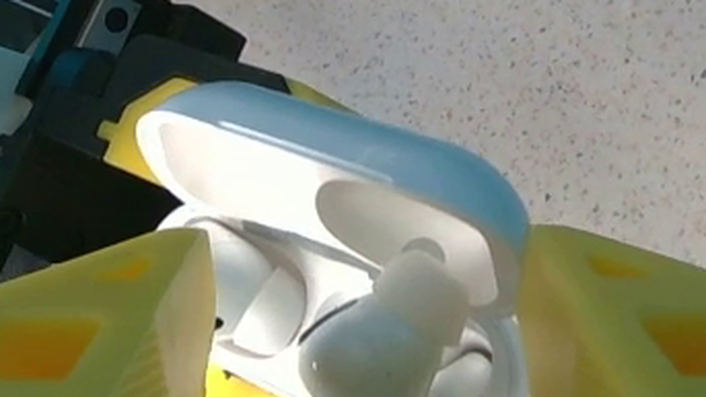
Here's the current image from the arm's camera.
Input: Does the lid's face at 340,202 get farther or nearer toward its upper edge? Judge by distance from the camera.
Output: nearer
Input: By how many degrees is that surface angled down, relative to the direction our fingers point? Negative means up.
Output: 3
